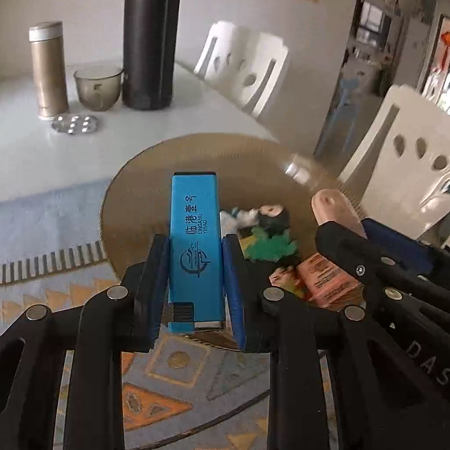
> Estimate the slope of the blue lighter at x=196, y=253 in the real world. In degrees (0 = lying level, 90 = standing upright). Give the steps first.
Ends: upper x=192, y=171; lower x=199, y=334
Axis, lower to upper (right, down, forward): [-0.10, -0.89, 0.45]
Up: [0.17, -0.66, -0.73]
Result: 14°
